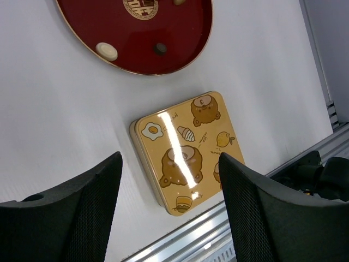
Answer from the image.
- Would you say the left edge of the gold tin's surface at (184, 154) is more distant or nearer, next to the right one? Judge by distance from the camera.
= nearer
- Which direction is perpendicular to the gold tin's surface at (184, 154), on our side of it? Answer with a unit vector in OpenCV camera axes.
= (0.40, -0.05, -0.92)
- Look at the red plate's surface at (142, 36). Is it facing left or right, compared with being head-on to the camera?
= right
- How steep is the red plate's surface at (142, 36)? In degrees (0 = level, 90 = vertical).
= 0 deg
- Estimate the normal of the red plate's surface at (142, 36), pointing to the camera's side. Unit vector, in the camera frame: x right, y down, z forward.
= (0.40, -0.04, -0.92)
